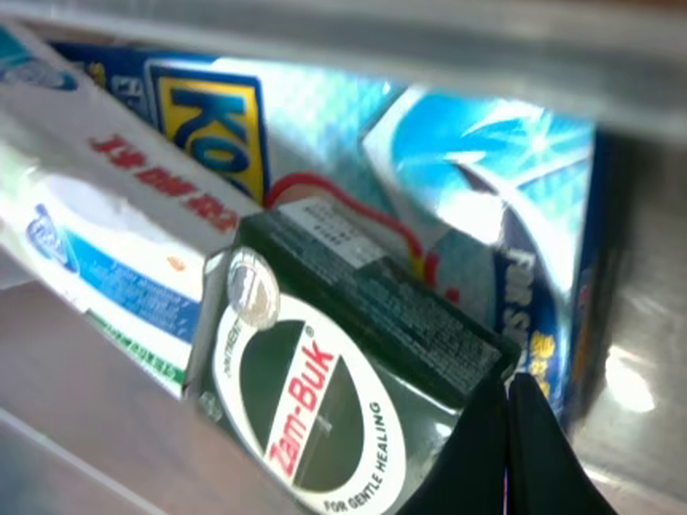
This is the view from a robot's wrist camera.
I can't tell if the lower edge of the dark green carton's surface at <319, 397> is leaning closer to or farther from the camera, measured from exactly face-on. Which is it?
Farther from the camera.
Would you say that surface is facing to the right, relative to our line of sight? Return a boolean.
False
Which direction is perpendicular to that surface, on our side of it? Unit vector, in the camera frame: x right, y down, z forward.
x=-0.62, y=0.22, z=-0.75
